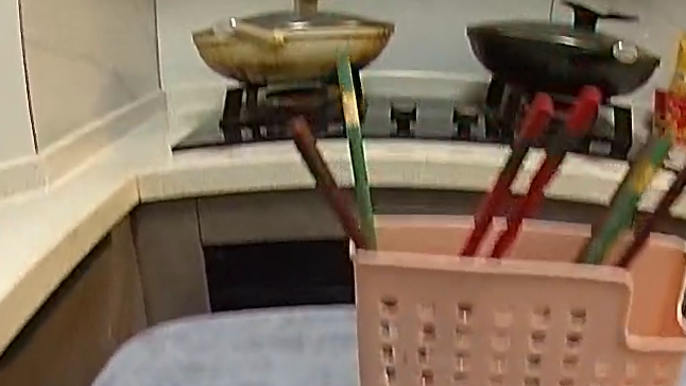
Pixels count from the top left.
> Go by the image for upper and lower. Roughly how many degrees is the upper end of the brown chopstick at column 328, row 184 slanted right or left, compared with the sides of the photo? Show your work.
Ends: upper column 290, row 118; lower column 365, row 250
Result: Left by 30°.
